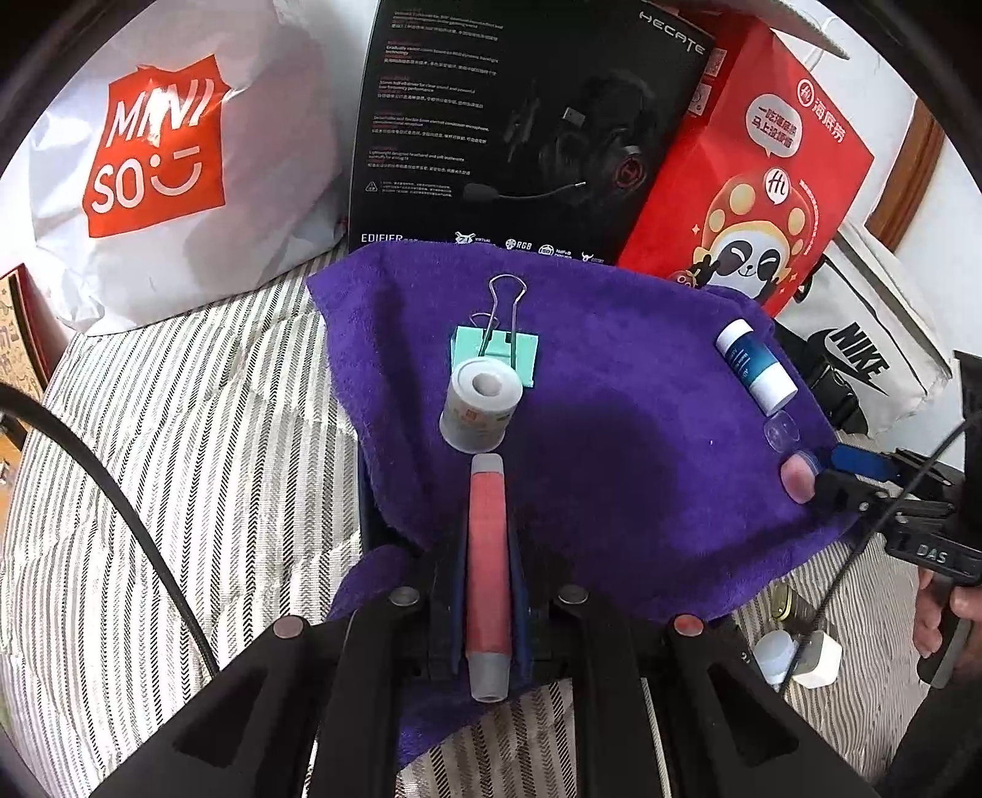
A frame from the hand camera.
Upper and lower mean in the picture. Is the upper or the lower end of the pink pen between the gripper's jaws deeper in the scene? upper
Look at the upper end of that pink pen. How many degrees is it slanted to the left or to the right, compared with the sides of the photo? left by 1 degree
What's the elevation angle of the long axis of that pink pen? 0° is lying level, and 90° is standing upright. 19 degrees
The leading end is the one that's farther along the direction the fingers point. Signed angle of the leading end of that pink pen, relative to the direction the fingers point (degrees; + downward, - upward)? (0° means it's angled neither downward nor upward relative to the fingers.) -21
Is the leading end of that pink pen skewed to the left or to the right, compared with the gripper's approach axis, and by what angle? 0 degrees
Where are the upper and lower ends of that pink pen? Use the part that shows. (486, 453) and (490, 702)
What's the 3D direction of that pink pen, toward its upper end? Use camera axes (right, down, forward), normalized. (-0.02, -0.54, 0.84)
